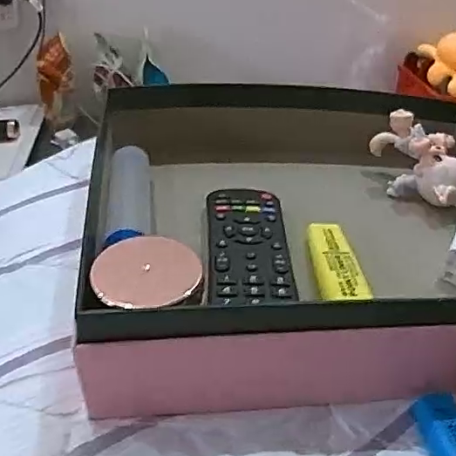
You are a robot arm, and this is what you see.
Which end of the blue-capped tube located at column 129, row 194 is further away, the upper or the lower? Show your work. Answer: Ends: upper column 131, row 145; lower column 127, row 243
Axis, lower to upper (right, down, forward): (-0.12, -0.59, 0.80)
Result: The upper end
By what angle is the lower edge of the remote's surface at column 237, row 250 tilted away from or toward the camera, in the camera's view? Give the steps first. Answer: Normal (right, down, forward): (0.03, -0.85, -0.53)
Result: Toward the camera by 56°
